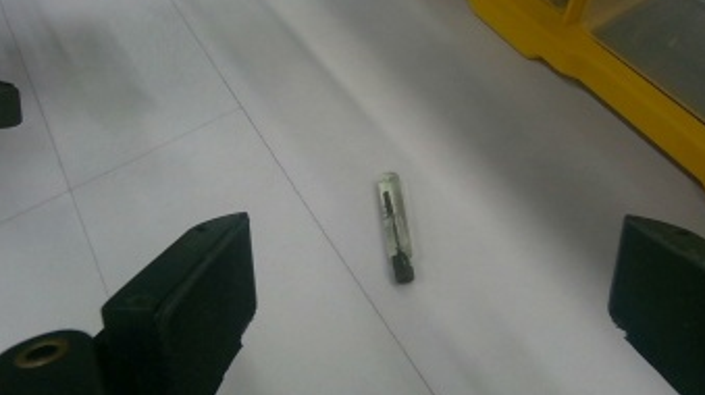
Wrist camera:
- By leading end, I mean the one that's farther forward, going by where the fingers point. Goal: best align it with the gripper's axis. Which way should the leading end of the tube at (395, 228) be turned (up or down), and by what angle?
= Turn it down by 40 degrees
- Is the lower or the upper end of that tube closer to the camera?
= Lower
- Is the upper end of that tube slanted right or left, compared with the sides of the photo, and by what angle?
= Left by 10 degrees
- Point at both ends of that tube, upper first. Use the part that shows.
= (385, 173) and (404, 283)
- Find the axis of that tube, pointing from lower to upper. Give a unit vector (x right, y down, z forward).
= x=-0.10, y=-0.82, z=0.57
